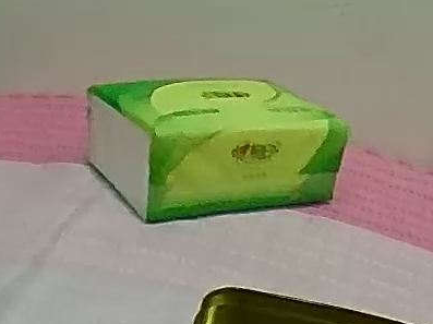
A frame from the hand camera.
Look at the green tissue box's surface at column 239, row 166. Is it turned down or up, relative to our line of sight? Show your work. Normal (right, down, forward): (0.49, 0.37, -0.79)
Result: Down
